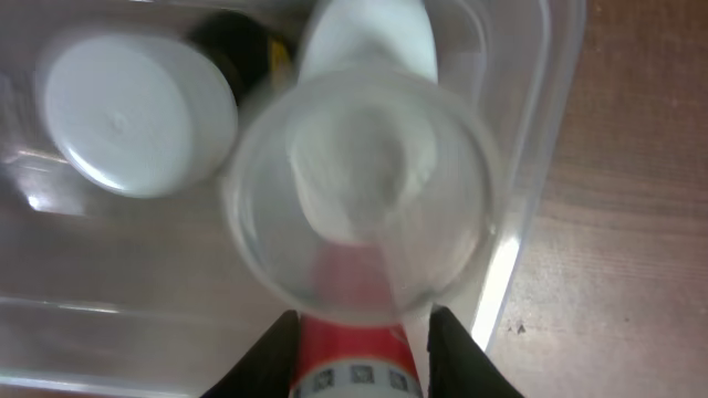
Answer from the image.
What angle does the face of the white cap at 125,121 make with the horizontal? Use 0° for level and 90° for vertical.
5 degrees.
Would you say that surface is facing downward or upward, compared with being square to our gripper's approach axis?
Up.
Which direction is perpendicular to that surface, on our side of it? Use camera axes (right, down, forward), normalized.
x=-0.01, y=0.27, z=-0.96
